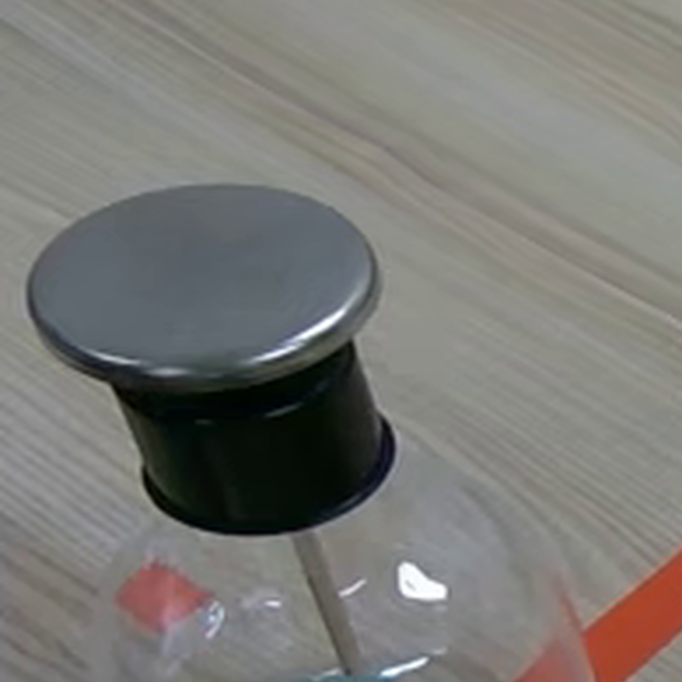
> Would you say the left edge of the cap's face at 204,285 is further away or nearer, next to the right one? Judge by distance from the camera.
further away
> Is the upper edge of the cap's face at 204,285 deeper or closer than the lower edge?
deeper
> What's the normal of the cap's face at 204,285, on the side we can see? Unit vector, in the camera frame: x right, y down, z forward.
(-0.13, -0.73, -0.67)
